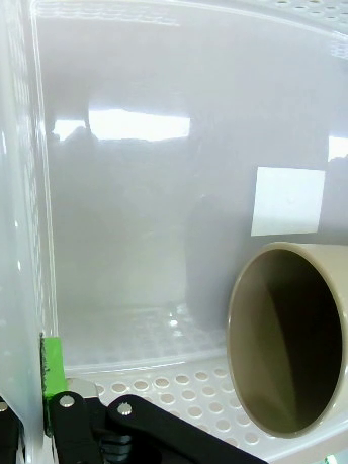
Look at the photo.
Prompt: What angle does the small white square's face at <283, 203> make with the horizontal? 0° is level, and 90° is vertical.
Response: 2°.

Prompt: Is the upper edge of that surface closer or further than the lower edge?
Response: Closer.

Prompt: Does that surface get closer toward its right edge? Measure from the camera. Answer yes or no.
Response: No.

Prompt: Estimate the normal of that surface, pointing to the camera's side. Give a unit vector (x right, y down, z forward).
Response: x=0.35, y=0.33, z=-0.87

